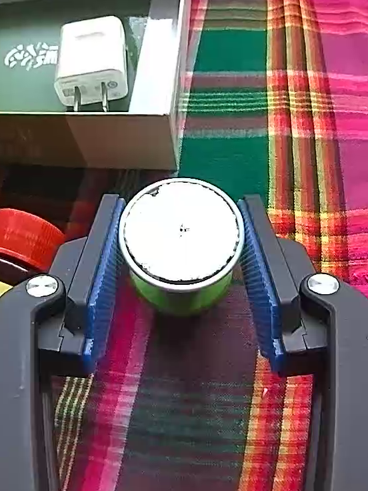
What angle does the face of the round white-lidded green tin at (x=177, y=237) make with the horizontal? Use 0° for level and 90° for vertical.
6 deg
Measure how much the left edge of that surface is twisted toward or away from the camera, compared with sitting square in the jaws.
1 deg away
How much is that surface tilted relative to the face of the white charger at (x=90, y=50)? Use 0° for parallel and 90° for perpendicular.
3 deg
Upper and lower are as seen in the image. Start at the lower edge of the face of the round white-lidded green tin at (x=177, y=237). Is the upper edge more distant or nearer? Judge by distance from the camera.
more distant
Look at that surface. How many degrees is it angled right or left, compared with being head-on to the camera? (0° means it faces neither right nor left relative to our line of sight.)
0 deg
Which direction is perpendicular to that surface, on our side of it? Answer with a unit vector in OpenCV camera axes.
x=0.01, y=-0.33, z=-0.94
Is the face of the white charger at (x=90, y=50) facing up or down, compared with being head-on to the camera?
up
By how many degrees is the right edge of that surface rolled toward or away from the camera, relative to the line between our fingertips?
4 deg toward
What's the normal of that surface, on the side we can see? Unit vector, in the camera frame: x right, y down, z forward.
x=-0.04, y=-0.36, z=-0.93
